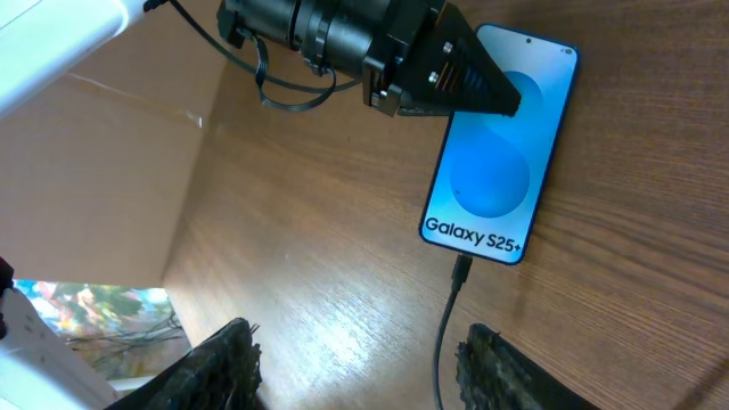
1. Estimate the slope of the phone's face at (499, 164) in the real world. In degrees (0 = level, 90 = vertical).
44°
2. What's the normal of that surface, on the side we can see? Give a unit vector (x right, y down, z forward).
x=-0.07, y=0.01, z=-1.00
